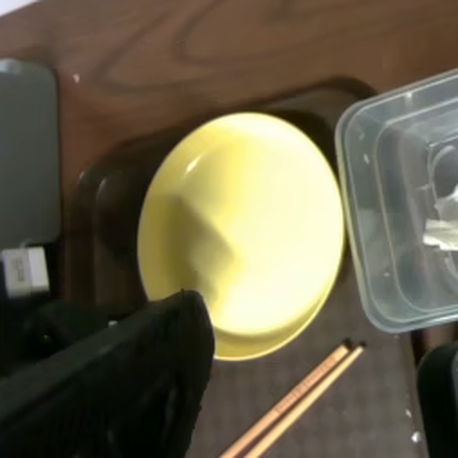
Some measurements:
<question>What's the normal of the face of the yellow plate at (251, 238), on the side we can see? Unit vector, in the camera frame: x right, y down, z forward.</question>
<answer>(-0.65, -0.02, -0.76)</answer>
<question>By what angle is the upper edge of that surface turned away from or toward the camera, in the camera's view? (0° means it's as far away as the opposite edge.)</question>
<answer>0 degrees.</answer>
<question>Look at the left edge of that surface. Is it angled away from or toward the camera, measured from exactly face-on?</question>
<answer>Away.</answer>
